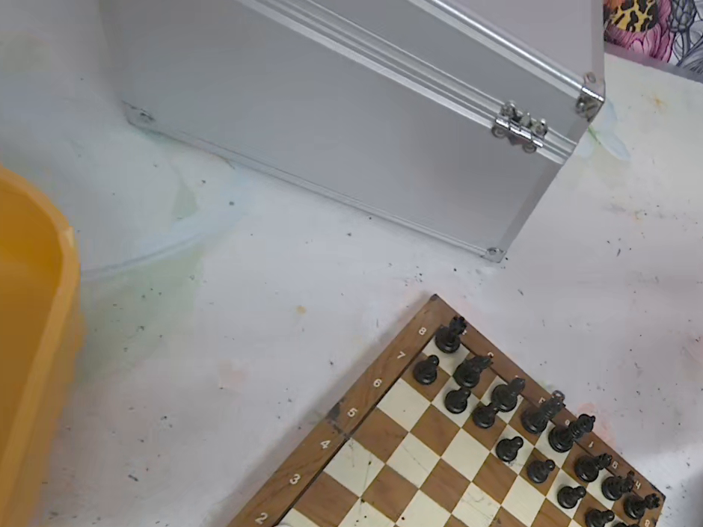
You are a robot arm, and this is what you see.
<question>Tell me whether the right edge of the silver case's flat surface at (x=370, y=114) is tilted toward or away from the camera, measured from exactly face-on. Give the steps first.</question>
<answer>Normal (right, down, forward): [-0.20, 0.80, -0.57]
Result: Toward</answer>
